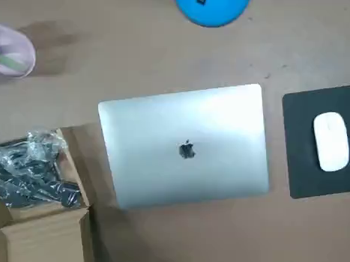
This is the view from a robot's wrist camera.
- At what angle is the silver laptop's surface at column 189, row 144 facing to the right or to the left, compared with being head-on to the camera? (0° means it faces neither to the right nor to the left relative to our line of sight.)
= 7 deg left
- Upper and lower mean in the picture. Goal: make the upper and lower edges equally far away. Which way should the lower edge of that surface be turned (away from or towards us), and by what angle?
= turn it 7 deg towards us
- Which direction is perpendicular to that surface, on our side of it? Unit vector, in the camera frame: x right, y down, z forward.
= [-0.16, 0.07, -0.98]
